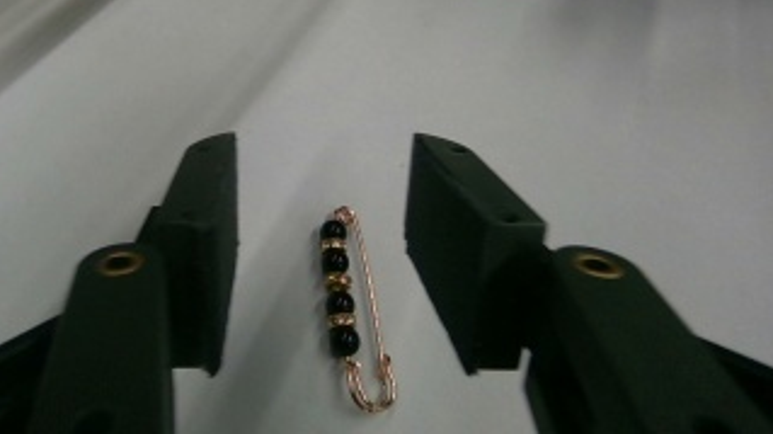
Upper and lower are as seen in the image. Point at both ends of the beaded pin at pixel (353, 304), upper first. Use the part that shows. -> (335, 208) and (372, 412)
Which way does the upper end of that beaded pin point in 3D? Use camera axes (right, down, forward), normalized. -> [-0.20, -0.91, 0.36]
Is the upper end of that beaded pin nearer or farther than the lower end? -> Farther
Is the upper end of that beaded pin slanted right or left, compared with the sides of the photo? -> Left
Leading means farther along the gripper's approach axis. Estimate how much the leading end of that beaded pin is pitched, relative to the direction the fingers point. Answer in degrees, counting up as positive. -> 42
